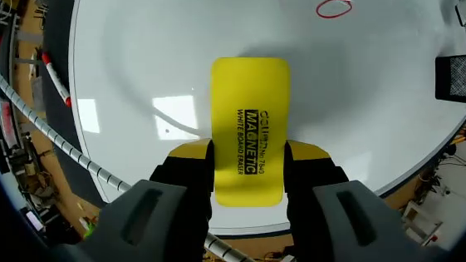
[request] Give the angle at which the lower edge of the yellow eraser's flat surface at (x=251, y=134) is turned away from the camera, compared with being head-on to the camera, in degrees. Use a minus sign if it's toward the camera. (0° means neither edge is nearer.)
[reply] 15
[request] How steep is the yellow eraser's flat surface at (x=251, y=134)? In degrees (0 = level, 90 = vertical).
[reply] 5 degrees
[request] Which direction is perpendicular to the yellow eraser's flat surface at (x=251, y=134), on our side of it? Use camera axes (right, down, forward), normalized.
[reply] [-0.09, 0.23, -0.97]
